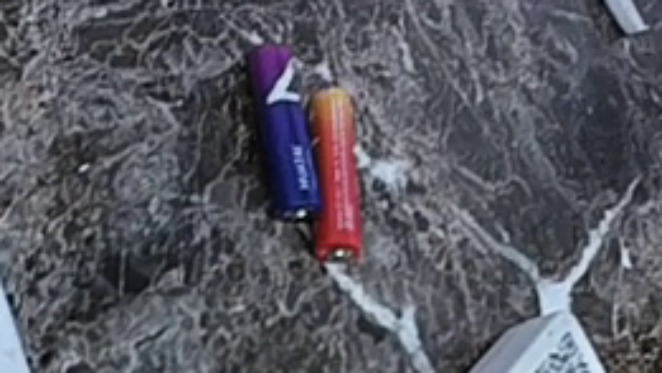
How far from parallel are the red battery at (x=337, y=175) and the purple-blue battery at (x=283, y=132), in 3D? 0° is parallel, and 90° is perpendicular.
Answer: 10°
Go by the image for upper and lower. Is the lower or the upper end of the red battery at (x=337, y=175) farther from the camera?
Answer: the upper end
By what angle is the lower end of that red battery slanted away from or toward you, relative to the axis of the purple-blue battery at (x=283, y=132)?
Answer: toward me by 7°
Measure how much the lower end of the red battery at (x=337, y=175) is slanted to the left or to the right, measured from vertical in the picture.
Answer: to the right by 4°
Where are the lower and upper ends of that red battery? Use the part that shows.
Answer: (x=342, y=260) and (x=331, y=89)
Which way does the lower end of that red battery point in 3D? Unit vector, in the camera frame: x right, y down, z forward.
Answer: [0.05, 0.86, -0.50]
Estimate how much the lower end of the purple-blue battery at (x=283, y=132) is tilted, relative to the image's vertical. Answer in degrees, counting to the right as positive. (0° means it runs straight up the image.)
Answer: 11
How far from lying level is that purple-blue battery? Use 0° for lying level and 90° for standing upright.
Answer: 1°
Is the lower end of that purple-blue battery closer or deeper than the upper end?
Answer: closer
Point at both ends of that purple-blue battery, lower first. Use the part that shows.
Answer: (x=300, y=219) and (x=266, y=45)
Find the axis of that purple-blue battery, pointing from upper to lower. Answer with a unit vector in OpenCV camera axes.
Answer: [0.18, 0.90, -0.39]
